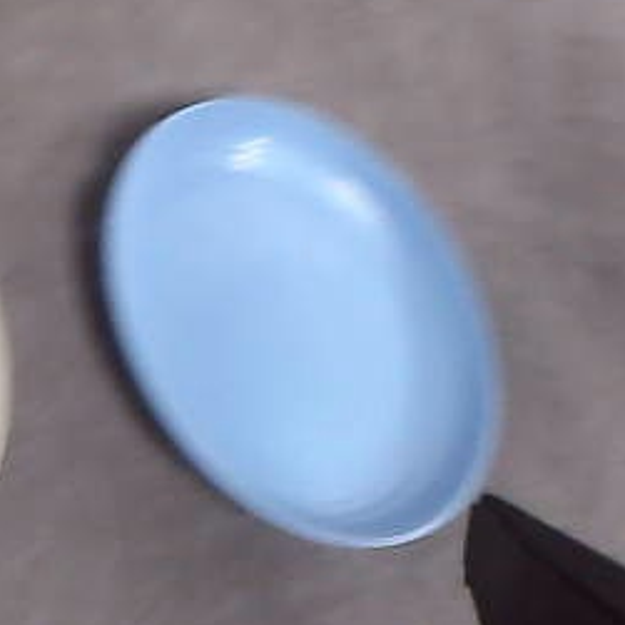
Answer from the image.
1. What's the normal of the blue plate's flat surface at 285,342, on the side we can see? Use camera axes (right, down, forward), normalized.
[0.64, -0.36, -0.67]
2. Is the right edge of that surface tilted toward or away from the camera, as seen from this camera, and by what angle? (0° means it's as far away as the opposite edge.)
away from the camera by 42°
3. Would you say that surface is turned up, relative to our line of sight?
yes
